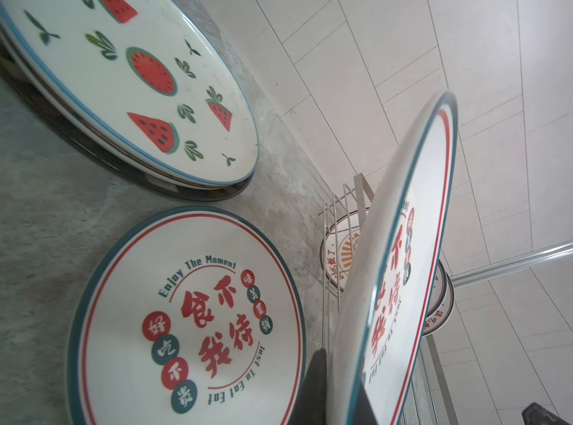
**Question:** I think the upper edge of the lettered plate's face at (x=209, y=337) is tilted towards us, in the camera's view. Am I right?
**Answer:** No

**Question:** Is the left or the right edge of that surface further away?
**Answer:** Right

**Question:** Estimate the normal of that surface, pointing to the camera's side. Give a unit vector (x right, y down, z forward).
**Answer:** x=0.78, y=-0.38, z=-0.49

